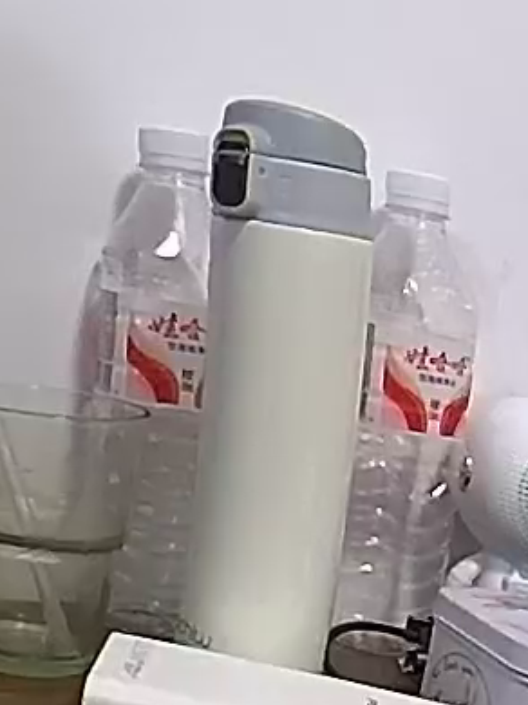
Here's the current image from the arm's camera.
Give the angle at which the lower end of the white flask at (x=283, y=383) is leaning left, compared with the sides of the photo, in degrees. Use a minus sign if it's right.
4

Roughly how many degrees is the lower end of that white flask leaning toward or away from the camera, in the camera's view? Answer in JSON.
{"direction": "away", "degrees": 7}

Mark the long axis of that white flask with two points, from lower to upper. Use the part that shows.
(x=253, y=660) and (x=290, y=104)

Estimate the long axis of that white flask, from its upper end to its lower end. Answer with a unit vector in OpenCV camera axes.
x=-0.10, y=0.99, z=0.10

